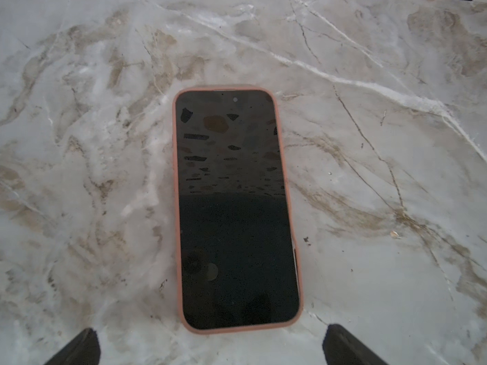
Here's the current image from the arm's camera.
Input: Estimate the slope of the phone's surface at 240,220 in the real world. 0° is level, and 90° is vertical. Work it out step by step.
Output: Normal (right, down, forward): [0.20, -0.33, -0.92]
Up: [0.20, -0.34, -0.92]
Result: 1°
